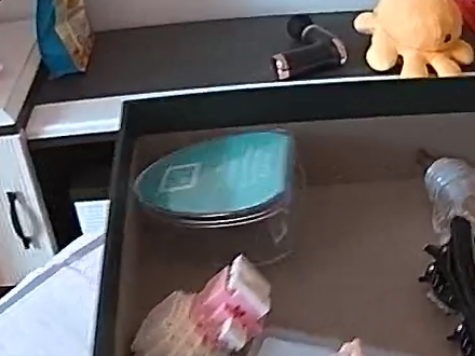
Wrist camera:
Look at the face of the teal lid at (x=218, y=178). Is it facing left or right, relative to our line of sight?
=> left
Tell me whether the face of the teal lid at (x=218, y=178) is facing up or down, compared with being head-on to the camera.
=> up
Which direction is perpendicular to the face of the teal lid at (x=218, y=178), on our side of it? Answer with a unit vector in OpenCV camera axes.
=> (-0.10, -0.74, -0.66)
